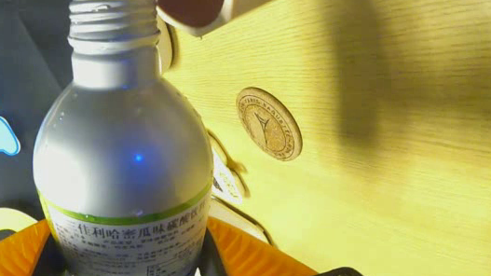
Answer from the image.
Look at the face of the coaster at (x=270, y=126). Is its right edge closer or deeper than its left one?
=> Closer.
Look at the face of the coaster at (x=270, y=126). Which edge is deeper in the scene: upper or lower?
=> The lower edge.
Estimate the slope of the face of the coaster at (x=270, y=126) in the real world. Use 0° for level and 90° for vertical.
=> 3 deg.
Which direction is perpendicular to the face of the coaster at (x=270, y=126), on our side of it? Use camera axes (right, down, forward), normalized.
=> (-0.74, 0.53, -0.41)
